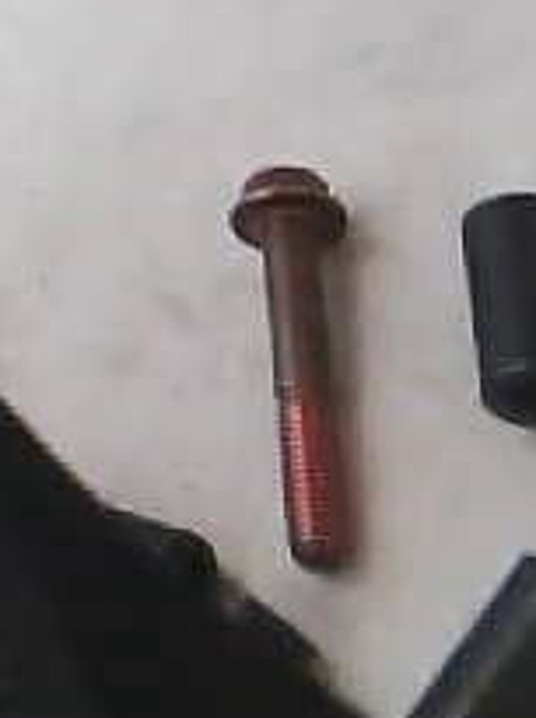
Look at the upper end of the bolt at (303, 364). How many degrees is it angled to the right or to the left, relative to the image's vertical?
5 degrees left

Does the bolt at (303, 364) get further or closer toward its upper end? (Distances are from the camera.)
Further

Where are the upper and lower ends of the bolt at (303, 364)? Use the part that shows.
(285, 166) and (322, 572)

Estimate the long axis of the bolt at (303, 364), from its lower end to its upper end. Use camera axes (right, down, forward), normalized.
[-0.03, -0.83, 0.56]

